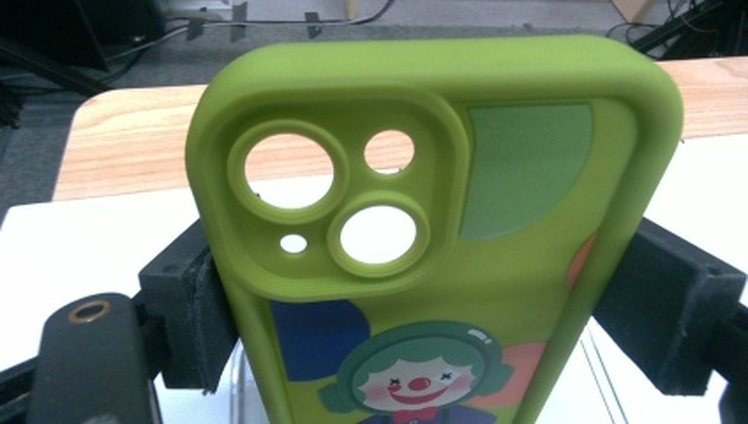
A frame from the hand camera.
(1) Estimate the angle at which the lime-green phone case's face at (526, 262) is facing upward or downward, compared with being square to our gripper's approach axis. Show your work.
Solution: Normal (right, down, forward): (0.08, 0.54, -0.84)
Fingers: (0.00, -0.30, 0.95)
Result: Down by 15 degrees
